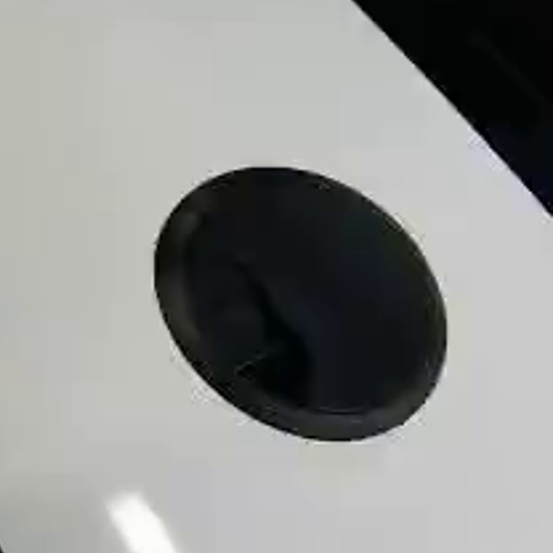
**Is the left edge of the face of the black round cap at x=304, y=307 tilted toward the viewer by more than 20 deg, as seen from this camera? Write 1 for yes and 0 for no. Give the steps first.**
Normal (right, down, forward): [0.57, -0.28, -0.77]
Result: 1

